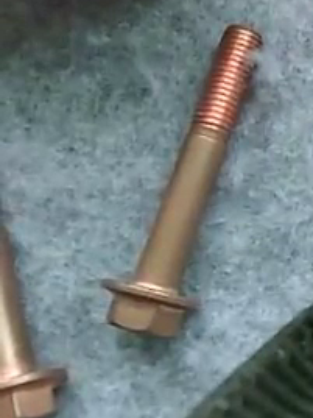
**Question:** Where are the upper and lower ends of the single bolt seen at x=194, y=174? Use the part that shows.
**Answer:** x=247, y=27 and x=137, y=332

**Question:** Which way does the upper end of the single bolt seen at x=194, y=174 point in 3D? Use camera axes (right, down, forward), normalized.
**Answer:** (0.31, -0.94, 0.12)

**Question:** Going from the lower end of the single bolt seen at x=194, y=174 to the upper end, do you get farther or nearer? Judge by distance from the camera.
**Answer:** farther

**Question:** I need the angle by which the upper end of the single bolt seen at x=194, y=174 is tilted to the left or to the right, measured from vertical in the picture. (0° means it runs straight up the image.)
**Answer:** 20 deg to the right

